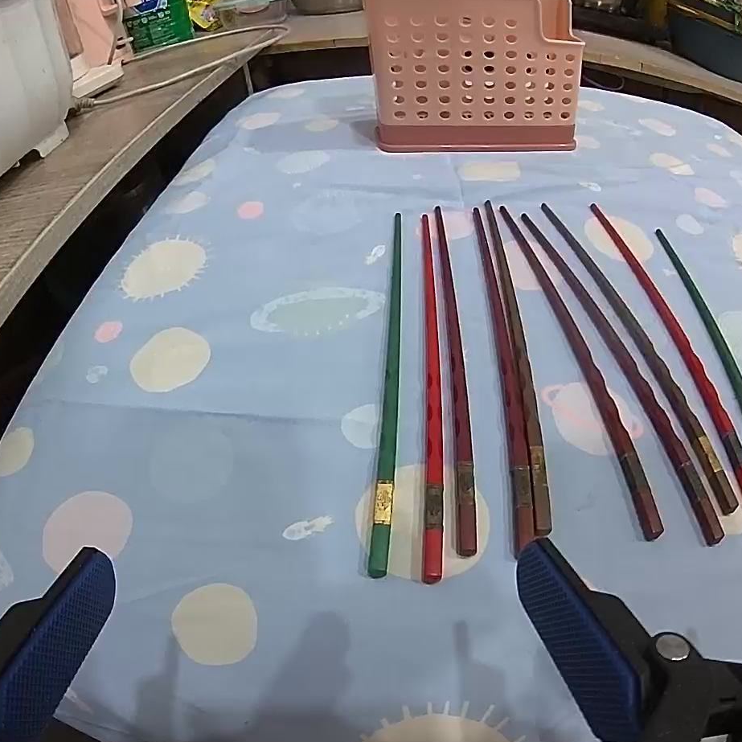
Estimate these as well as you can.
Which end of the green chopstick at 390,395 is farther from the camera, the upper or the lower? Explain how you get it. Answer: Ends: upper 396,213; lower 376,577
Axis, lower to upper (right, down, forward): (0.07, -0.76, 0.64)
Result: upper
